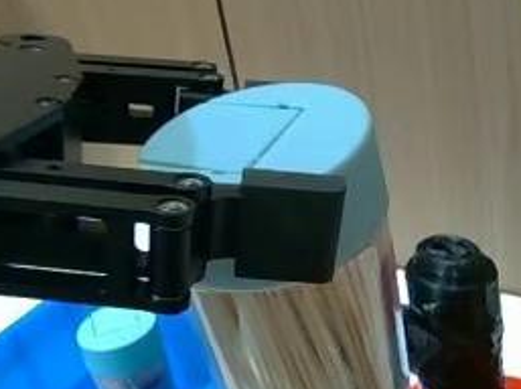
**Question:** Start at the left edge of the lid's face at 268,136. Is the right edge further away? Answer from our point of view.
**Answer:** No

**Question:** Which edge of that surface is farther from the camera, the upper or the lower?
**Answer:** Upper

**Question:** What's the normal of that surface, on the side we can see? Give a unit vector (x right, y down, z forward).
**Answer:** [-0.12, -0.87, -0.47]

